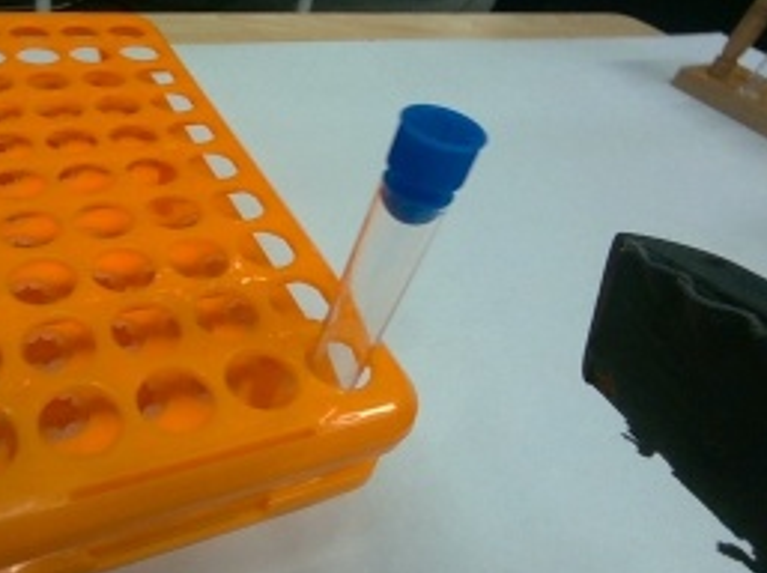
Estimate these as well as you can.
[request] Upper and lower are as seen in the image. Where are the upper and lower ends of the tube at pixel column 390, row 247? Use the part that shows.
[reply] column 450, row 108 and column 332, row 380
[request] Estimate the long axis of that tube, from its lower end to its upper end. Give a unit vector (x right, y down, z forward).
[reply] x=0.31, y=-0.69, z=-0.66
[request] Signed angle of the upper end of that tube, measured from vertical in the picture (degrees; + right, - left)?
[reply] 23
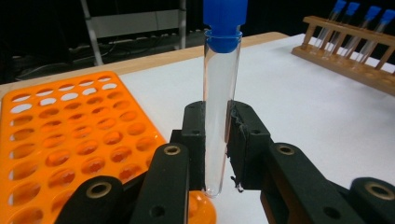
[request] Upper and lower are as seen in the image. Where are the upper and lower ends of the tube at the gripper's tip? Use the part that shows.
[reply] column 223, row 30 and column 212, row 197
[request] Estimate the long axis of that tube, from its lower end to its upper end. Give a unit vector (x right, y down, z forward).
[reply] x=-0.01, y=-0.84, z=-0.55
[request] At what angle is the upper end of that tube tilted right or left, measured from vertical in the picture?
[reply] right by 3°
